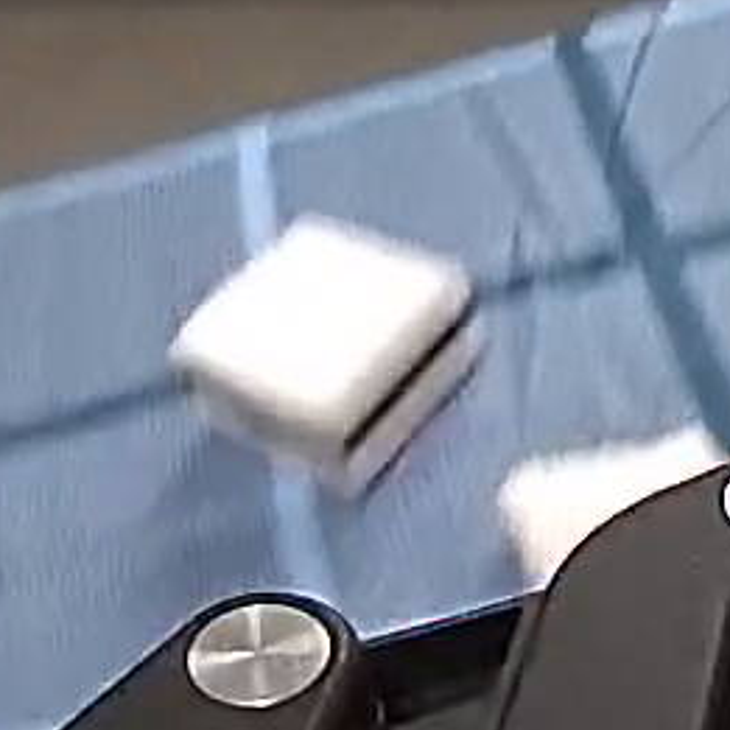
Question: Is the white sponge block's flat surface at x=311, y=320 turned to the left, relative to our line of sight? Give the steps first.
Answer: Normal (right, down, forward): (-0.31, -0.68, -0.67)
Result: yep

